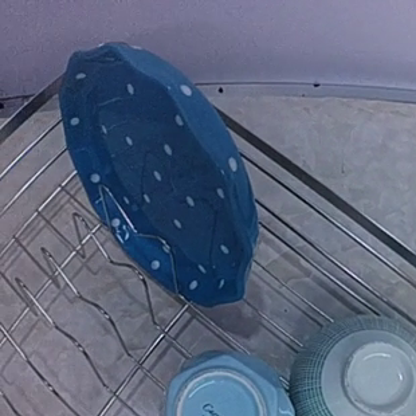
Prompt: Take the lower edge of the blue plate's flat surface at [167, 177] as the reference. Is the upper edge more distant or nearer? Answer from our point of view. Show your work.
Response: Normal (right, down, forward): x=-0.72, y=0.54, z=-0.43
Result: Nearer.

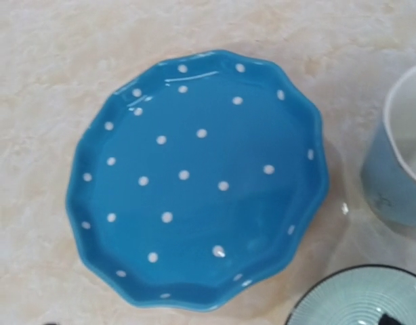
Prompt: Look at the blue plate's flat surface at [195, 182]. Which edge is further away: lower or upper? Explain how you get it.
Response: Normal (right, down, forward): x=-0.32, y=-0.38, z=-0.87
Result: The upper edge.

